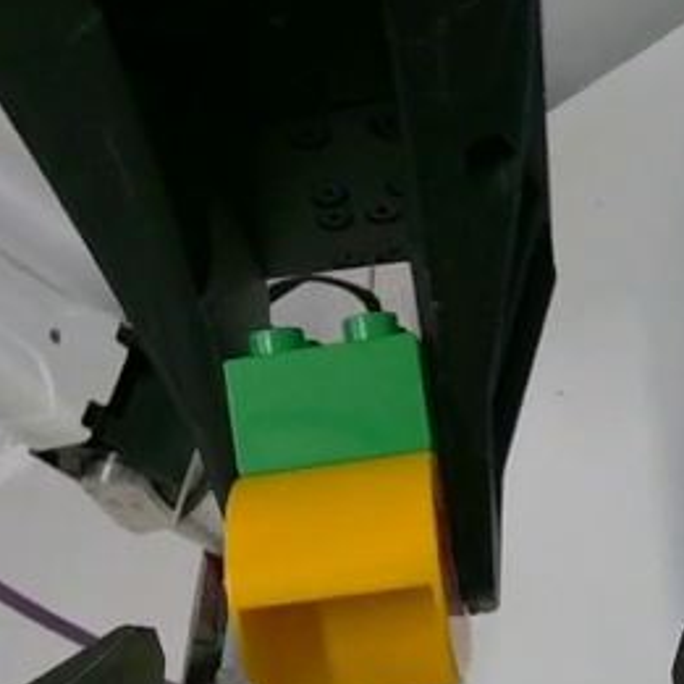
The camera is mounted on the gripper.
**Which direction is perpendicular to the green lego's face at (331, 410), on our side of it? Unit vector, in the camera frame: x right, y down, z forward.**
[-0.19, -0.08, -0.98]

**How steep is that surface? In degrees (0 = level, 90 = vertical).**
48 degrees

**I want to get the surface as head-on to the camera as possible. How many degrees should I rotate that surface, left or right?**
turn it 12 degrees right

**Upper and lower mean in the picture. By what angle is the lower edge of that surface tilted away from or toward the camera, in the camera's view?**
1 degree toward

